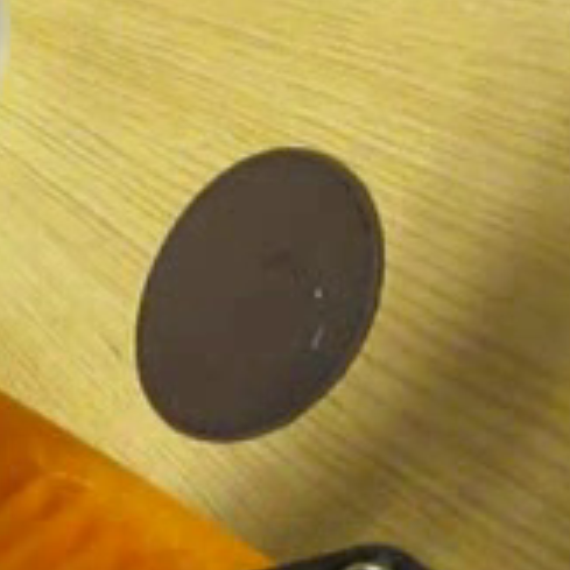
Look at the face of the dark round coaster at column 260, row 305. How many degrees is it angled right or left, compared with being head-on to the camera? 43° left
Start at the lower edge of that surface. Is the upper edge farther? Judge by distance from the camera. Yes
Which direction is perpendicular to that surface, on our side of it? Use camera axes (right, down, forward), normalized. [-0.65, -0.18, -0.73]
